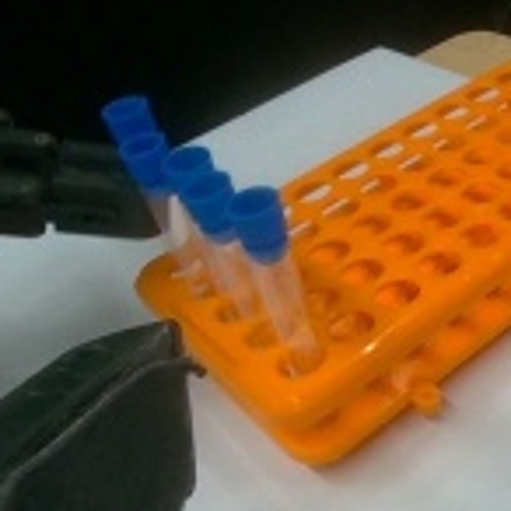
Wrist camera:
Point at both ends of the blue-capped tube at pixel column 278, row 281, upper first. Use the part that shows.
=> column 248, row 187 and column 307, row 372
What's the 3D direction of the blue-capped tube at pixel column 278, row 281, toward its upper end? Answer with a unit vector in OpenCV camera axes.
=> (-0.23, -0.73, -0.64)
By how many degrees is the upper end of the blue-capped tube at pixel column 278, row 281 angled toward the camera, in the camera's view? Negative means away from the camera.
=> 43
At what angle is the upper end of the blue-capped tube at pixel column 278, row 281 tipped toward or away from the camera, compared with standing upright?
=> toward by 6 deg
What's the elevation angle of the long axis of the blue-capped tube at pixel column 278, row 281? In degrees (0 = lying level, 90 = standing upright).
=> 83 deg
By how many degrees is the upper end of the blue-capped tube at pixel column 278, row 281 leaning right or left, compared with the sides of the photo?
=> left by 18 deg
